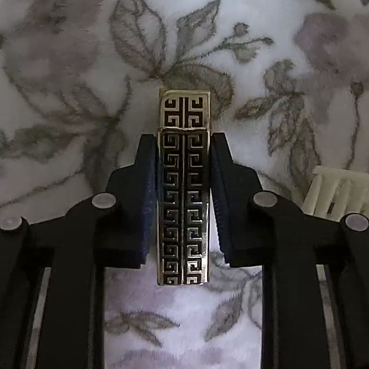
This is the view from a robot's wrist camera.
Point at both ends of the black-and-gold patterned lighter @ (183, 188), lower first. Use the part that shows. (179, 285) and (186, 89)
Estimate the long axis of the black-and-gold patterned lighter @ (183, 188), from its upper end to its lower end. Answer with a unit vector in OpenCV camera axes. [-0.03, 0.99, 0.17]
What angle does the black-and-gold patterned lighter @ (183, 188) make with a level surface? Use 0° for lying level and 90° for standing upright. 5°
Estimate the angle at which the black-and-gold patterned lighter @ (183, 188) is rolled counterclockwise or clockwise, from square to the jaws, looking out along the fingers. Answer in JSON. {"direction": "clockwise", "degrees": 2}
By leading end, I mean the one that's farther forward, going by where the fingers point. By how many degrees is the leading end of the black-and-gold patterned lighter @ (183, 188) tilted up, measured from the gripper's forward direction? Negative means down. 62
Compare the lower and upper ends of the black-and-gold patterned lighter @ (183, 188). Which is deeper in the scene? the lower end
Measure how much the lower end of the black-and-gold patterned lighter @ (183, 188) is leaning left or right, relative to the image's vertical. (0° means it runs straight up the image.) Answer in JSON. {"direction": "left", "degrees": 2}
